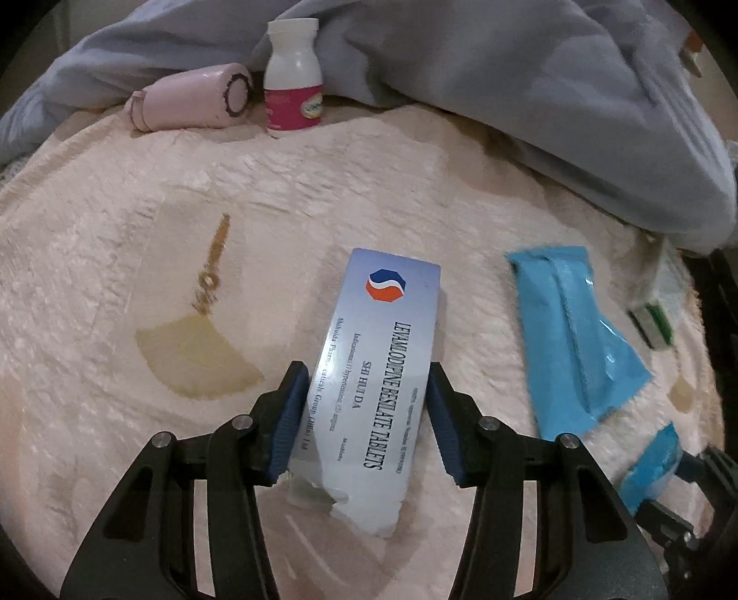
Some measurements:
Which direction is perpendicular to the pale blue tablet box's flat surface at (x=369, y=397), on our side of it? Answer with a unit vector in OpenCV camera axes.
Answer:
[0.04, -0.48, -0.87]
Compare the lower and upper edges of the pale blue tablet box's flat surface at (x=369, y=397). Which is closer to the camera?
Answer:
The lower edge
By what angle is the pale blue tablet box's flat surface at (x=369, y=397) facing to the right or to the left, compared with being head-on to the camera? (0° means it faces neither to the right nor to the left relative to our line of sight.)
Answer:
3 degrees to the right
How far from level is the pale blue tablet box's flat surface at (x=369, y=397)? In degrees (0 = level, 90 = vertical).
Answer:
7 degrees
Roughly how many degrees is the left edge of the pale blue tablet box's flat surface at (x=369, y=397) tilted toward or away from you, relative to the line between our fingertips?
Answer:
1 degree toward me
